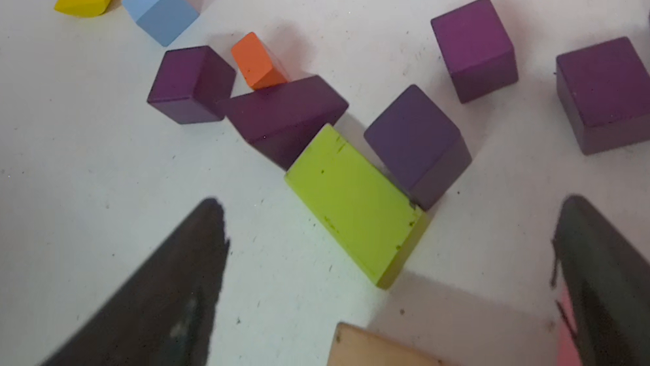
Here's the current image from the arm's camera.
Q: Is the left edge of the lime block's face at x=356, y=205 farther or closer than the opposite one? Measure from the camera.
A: farther
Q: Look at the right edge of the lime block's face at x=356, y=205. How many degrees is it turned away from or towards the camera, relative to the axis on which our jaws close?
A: towards the camera by 17 deg
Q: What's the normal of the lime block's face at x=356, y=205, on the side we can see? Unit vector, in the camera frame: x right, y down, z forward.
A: x=-0.40, y=-0.26, z=-0.88
